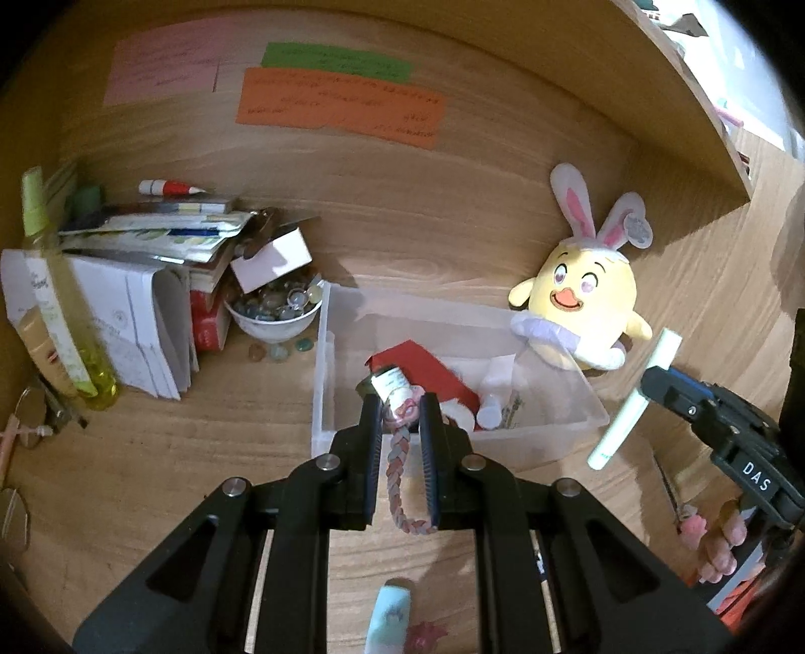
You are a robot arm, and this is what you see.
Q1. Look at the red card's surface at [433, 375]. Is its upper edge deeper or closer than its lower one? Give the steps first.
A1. Normal (right, down, forward): (0.27, -0.78, -0.56)
Result: Deeper

